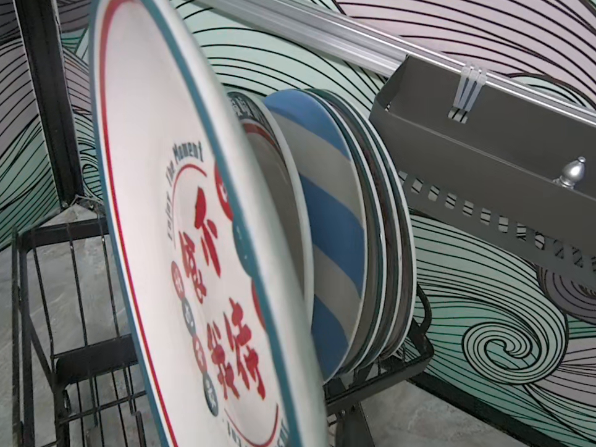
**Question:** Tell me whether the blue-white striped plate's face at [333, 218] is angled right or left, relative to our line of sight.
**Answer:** left

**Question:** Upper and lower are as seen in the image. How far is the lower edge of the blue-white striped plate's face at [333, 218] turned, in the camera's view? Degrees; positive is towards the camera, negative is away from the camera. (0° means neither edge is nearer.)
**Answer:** -2

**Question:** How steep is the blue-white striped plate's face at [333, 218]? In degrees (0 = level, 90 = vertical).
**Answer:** 75°

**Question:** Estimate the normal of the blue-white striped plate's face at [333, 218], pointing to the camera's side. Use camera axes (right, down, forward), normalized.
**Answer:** (-0.77, 0.03, -0.64)

